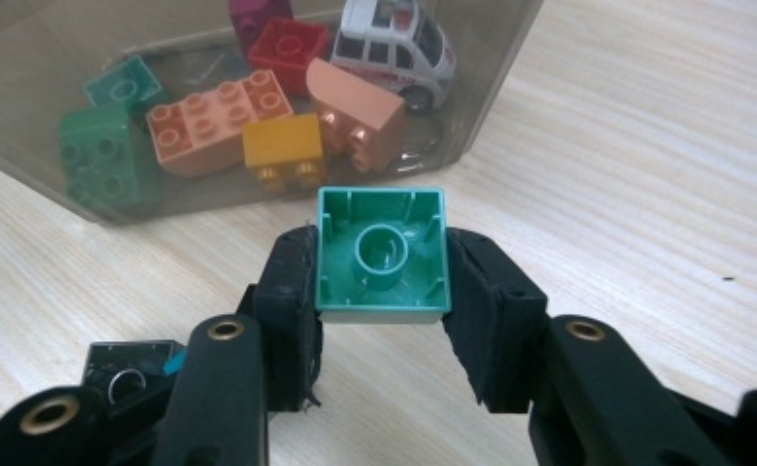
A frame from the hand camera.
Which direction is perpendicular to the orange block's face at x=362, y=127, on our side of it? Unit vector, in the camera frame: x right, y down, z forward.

(0.17, 0.90, -0.39)

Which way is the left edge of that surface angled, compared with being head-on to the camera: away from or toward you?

Toward

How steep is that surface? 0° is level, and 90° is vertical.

87°

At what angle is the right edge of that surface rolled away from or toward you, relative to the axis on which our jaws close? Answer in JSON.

{"direction": "away", "degrees": 8}

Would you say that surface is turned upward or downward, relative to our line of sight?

Down

